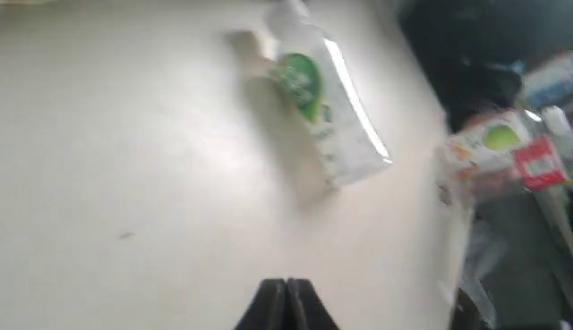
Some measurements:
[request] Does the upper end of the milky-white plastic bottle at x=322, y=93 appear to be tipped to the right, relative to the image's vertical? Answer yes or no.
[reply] no
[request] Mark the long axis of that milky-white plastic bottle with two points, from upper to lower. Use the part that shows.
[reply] x=277, y=2 and x=364, y=178
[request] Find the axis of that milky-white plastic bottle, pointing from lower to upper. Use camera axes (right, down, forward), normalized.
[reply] [-0.45, -0.89, 0.03]
